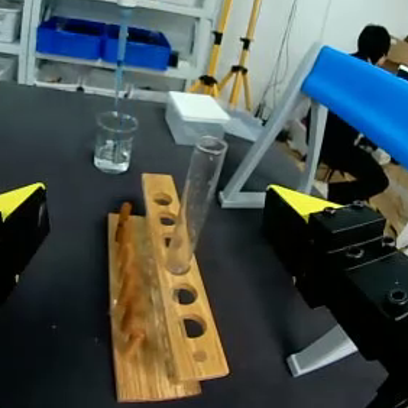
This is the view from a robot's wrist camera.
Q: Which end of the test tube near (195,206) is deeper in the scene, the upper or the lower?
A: Lower
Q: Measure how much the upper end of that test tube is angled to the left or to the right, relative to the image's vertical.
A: 17° right
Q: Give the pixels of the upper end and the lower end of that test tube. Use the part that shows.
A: (214,137) and (173,273)
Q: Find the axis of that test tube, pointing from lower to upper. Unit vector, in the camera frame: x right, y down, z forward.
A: x=0.22, y=-0.73, z=-0.65
